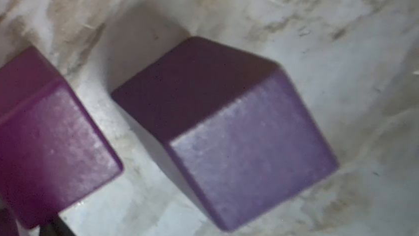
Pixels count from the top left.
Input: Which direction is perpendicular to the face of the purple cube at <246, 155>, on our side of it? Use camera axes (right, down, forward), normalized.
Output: x=0.56, y=0.36, z=-0.75
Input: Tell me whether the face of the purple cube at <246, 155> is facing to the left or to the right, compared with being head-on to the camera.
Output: to the right
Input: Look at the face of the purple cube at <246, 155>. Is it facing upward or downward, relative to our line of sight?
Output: downward
